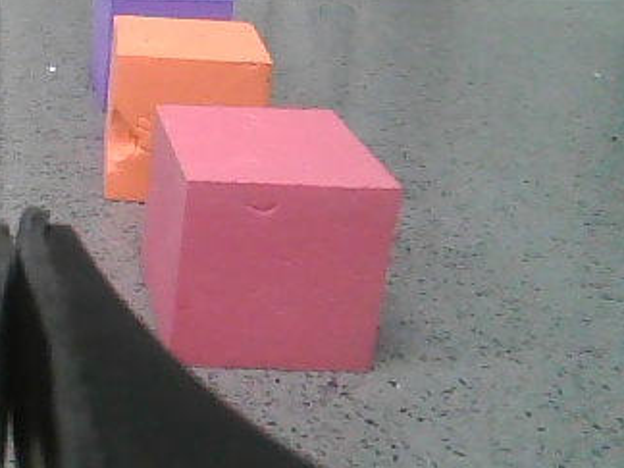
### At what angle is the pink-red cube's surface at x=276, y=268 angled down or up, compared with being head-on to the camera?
down by 31°

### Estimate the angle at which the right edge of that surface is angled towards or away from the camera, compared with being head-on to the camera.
away from the camera by 15°

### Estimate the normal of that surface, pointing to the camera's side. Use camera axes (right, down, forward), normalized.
[0.26, 0.47, -0.84]

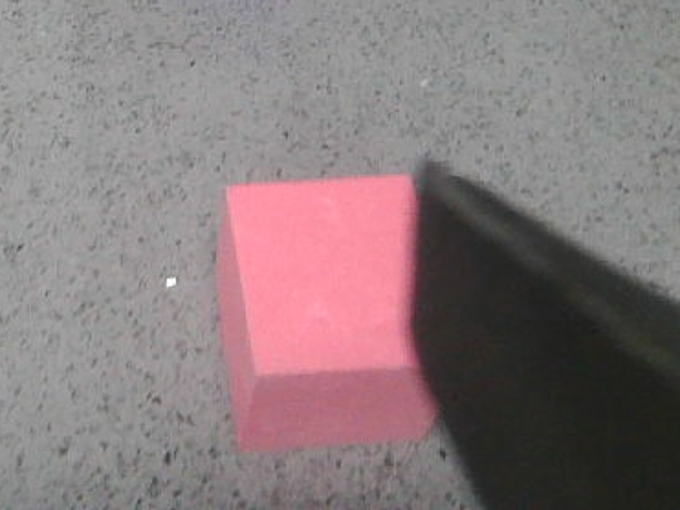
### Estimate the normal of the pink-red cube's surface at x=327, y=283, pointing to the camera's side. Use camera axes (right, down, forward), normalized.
[0.15, -0.47, -0.87]

